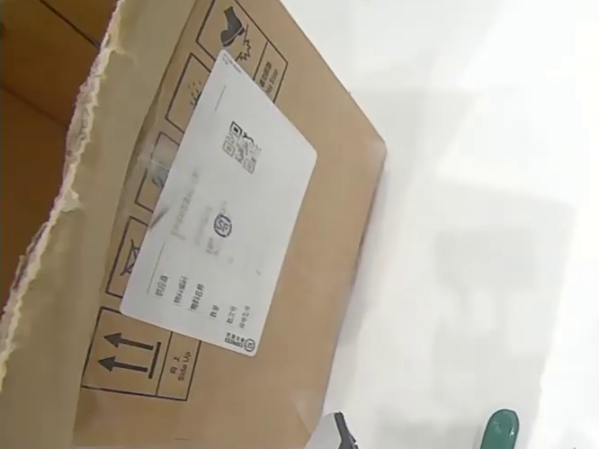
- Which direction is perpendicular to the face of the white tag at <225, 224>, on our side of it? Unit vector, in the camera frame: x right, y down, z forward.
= (0.80, 0.05, -0.59)
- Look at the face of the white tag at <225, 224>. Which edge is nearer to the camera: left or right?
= the left edge
